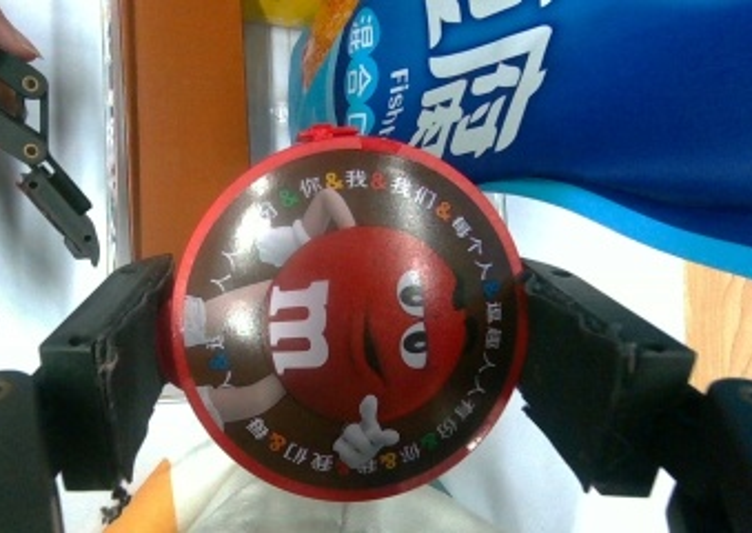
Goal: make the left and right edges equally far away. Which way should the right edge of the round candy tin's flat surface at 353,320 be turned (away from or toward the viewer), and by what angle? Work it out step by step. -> Normal (right, down, forward): (0.22, 0.07, -0.97)
Result: Turn it toward the viewer by 10 deg.
